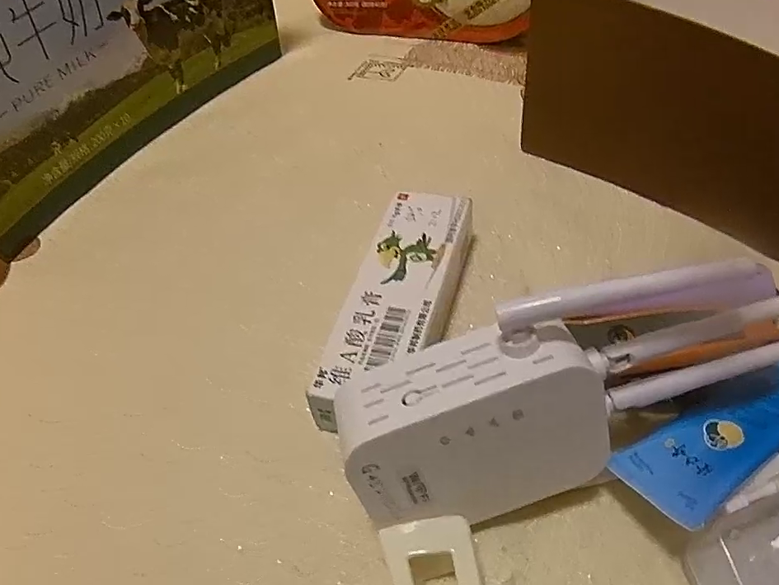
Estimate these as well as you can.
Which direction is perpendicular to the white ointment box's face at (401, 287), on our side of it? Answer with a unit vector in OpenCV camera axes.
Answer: (-0.07, -0.66, -0.75)
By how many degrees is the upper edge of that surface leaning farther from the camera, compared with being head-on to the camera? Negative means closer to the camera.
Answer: 42
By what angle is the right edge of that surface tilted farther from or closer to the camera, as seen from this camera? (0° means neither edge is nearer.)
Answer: 4° closer
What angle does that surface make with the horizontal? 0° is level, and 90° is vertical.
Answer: 1°
